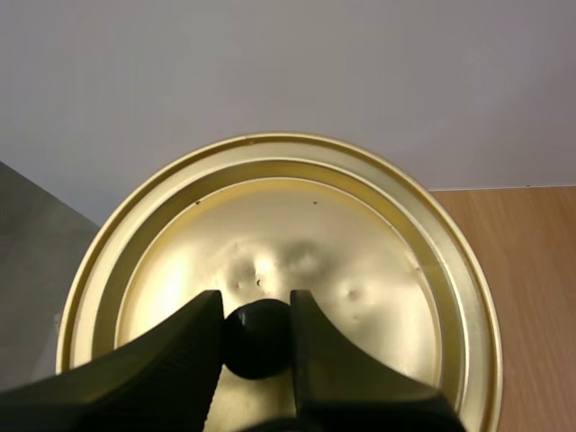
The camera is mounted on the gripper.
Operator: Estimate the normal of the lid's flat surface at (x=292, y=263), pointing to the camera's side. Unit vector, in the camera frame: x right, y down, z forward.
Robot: (-0.13, -0.30, -0.94)
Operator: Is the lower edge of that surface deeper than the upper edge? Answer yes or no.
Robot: No
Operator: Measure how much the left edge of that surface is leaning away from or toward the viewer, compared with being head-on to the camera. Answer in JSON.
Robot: {"direction": "away", "degrees": 7}
